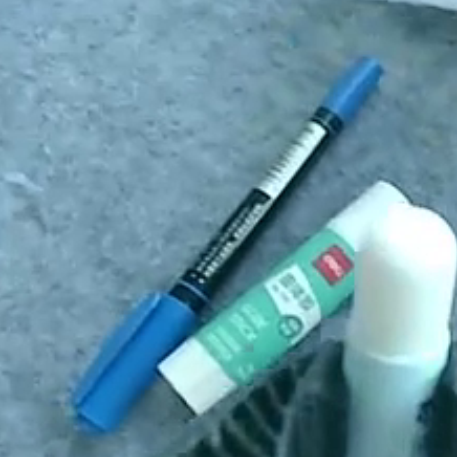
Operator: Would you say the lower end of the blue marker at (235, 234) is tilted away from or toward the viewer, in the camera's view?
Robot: Toward the viewer.
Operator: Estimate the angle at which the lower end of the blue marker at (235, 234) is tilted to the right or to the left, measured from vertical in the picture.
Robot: 39° to the left.
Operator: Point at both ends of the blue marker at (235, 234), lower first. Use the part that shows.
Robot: (80, 422) and (376, 62)
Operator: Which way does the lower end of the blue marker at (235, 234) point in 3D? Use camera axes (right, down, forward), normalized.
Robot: [-0.60, 0.75, -0.27]
